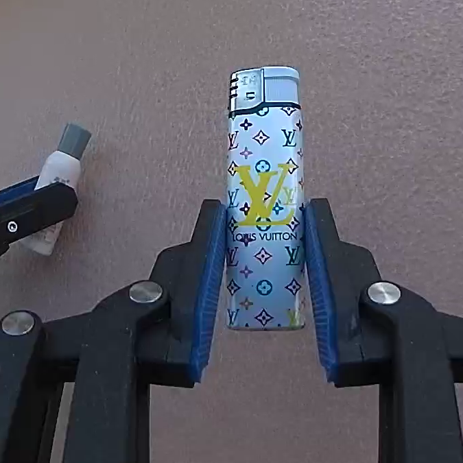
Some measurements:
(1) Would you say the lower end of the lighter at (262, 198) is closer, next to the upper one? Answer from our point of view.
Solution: yes
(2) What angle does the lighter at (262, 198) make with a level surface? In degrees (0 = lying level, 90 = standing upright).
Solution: 1°
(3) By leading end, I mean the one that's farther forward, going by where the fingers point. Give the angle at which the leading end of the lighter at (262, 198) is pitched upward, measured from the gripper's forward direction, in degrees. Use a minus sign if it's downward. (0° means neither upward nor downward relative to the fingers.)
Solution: 46
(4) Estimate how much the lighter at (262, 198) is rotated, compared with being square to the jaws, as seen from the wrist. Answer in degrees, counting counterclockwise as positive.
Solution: 0
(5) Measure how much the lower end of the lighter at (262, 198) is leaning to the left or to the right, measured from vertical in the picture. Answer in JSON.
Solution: {"direction": "none", "degrees": 0}
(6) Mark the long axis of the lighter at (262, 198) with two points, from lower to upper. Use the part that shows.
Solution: (263, 330) and (262, 66)
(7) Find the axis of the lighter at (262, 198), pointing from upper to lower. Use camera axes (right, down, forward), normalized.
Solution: x=-0.02, y=0.98, z=-0.20
